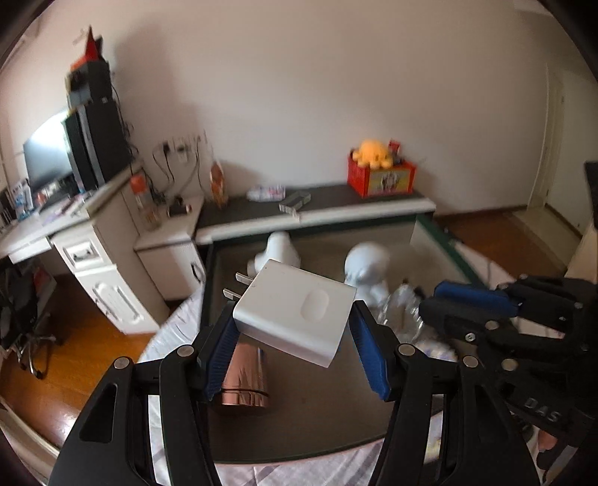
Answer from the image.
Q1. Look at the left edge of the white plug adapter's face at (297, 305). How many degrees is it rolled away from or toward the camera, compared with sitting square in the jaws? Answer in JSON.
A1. {"direction": "none", "degrees": 0}

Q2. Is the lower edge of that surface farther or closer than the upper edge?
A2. closer

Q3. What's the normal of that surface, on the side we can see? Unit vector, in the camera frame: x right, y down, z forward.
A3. (0.03, -0.74, -0.67)

